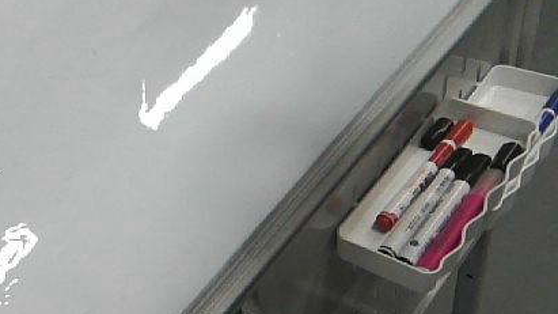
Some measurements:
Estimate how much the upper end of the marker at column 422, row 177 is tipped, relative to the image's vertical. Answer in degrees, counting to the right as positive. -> 39
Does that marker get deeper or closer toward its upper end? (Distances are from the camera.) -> Deeper
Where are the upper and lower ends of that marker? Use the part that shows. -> column 468, row 120 and column 379, row 230
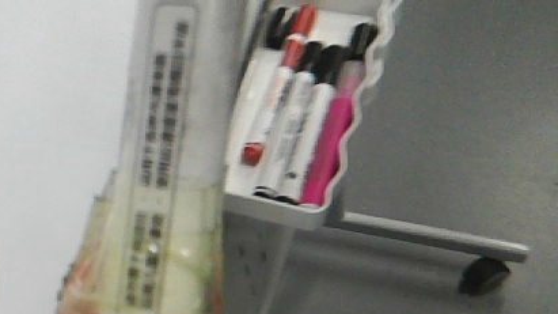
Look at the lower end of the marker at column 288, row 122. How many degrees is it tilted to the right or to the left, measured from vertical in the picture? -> Left by 19 degrees
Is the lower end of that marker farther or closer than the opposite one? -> Closer
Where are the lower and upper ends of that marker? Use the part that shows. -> column 262, row 197 and column 316, row 42
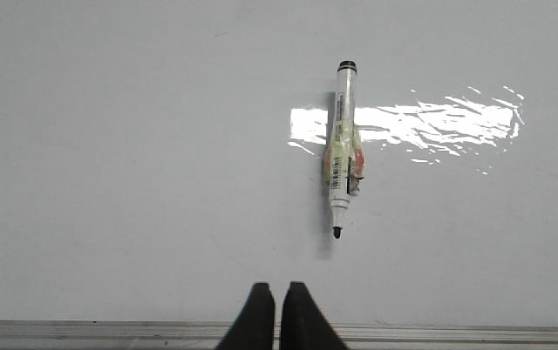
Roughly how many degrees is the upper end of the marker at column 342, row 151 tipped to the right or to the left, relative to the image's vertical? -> Right by 2 degrees
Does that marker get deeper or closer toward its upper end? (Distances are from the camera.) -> Deeper
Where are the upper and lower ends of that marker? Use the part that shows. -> column 346, row 61 and column 339, row 238
